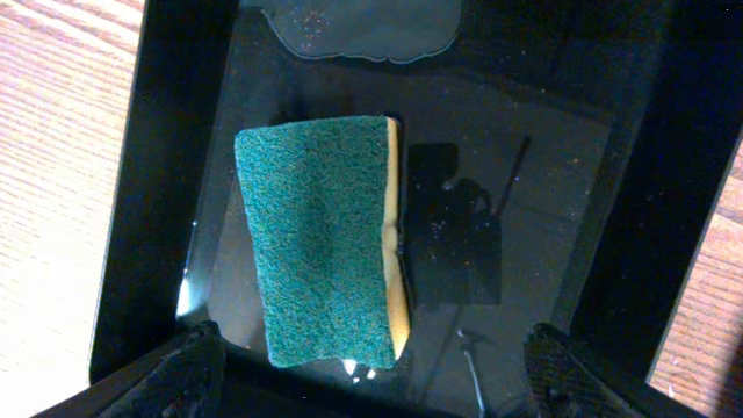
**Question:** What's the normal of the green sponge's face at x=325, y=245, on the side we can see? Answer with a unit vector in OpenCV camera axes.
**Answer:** x=-0.09, y=0.07, z=-0.99

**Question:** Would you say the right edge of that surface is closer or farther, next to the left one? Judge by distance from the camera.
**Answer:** Closer

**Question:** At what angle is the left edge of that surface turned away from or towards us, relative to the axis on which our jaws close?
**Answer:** 5° away

